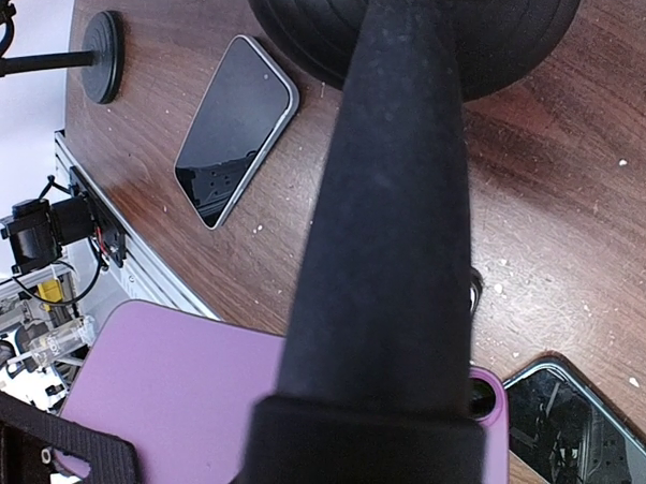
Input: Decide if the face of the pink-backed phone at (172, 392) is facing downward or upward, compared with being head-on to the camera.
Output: Upward
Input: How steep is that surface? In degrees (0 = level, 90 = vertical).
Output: 71°
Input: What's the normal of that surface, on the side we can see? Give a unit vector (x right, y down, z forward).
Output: x=0.06, y=-0.65, z=-0.75
